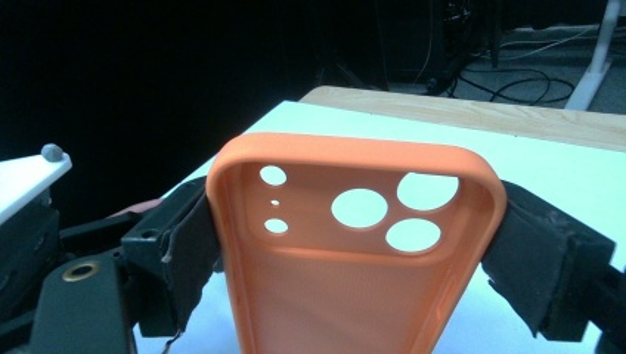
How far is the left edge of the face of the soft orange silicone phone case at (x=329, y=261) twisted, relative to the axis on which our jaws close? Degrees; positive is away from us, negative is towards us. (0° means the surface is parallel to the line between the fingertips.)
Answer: 5
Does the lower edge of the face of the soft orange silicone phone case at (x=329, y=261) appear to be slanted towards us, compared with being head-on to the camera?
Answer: No.
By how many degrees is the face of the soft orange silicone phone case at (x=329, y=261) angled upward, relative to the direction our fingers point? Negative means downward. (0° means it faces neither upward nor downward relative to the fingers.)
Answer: -10
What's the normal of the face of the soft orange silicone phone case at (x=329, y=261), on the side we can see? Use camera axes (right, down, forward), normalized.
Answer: x=-0.08, y=0.47, z=-0.88
